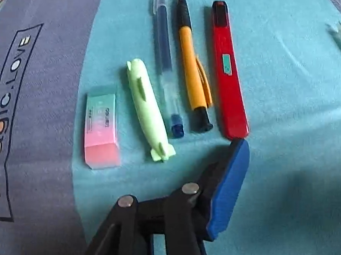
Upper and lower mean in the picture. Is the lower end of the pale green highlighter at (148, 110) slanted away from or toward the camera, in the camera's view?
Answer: toward
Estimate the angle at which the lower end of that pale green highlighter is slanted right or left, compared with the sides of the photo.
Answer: 18° right
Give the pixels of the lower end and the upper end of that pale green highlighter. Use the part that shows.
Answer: (166, 160) and (134, 59)
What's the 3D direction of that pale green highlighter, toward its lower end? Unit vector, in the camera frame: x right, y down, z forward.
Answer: (0.35, 0.87, -0.36)
